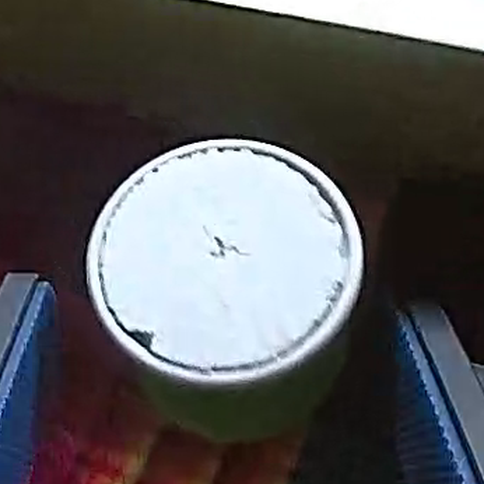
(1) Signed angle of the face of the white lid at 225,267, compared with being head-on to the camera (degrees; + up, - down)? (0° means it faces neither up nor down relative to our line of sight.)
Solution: 26
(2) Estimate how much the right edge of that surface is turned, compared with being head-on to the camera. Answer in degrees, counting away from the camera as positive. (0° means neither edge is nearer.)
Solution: -6
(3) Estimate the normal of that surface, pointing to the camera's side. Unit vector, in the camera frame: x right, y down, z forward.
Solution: (-0.08, -0.46, -0.88)
